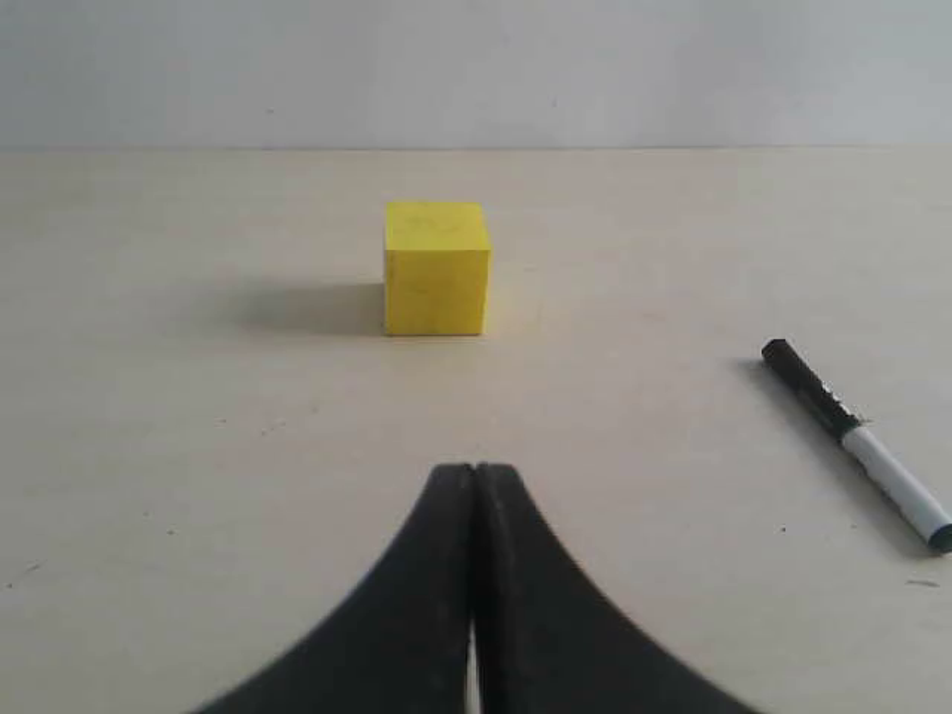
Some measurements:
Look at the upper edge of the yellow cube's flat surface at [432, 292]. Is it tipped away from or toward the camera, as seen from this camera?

Toward

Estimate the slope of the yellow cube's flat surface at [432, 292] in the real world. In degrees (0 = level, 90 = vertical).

82°

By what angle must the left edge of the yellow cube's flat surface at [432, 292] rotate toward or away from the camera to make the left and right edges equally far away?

Turn it away from the camera by 3°

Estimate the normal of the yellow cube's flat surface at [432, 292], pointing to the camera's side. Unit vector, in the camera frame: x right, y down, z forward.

(0.09, 0.72, -0.69)

